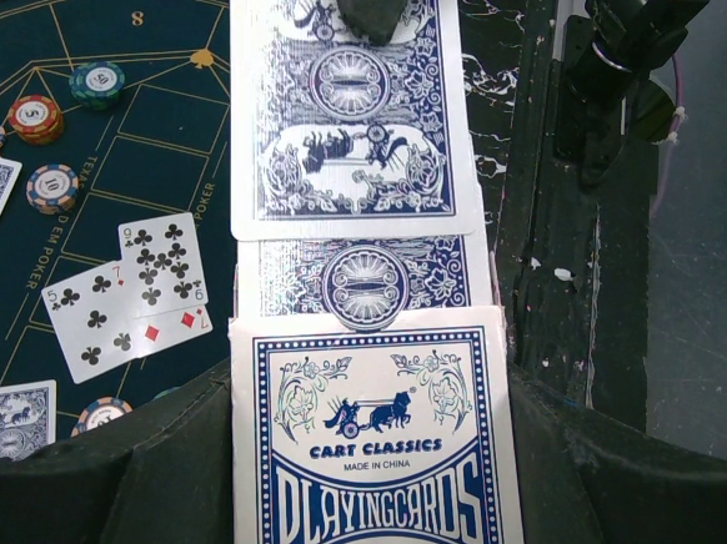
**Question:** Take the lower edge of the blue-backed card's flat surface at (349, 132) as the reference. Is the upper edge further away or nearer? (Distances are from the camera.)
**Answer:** further away

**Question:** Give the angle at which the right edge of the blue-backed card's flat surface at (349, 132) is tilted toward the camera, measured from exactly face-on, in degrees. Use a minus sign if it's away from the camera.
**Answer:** 0

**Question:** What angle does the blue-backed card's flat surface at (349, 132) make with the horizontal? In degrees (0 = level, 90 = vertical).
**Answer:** 6 degrees

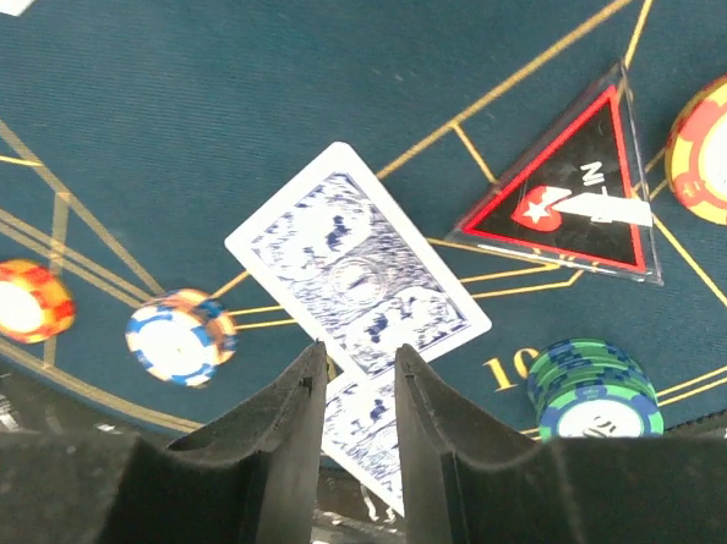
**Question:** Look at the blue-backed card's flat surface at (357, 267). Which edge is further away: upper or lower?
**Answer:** the lower edge

